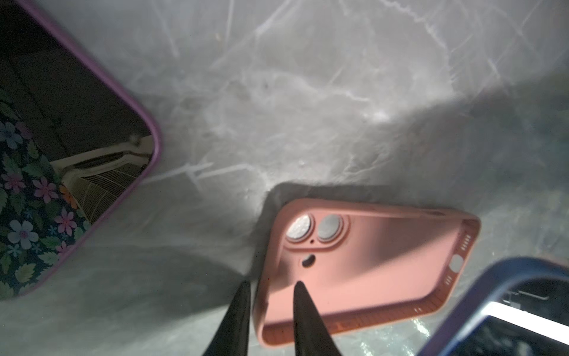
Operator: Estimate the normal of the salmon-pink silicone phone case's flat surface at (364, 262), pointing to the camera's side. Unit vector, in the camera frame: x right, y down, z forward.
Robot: [0.36, 0.30, -0.88]
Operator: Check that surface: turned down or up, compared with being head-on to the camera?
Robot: Down
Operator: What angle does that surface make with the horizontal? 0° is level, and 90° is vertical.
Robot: 0 degrees
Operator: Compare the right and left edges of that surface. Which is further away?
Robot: Right
